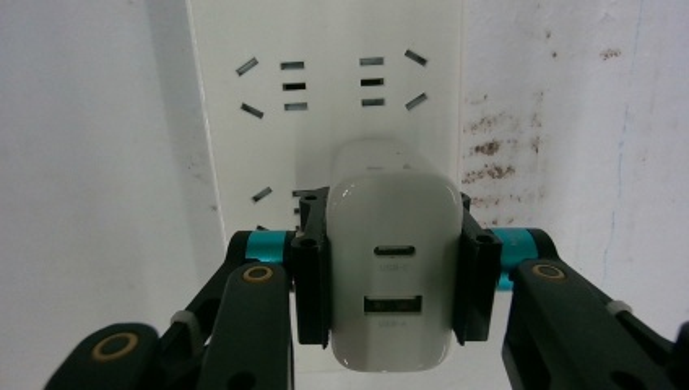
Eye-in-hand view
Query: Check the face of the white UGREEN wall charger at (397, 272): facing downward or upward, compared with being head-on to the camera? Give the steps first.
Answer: Normal (right, down, forward): x=0.01, y=0.27, z=-0.96
Result: down
